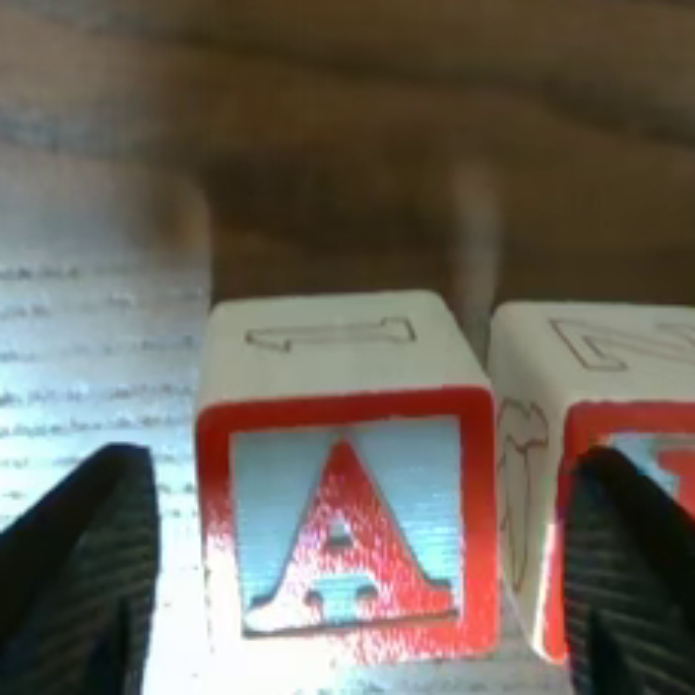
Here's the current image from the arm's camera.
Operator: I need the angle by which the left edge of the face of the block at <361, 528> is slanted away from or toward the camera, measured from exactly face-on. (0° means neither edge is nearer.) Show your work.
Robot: Normal (right, down, forward): [0.09, 0.35, -0.93]
Result: Toward by 7 degrees
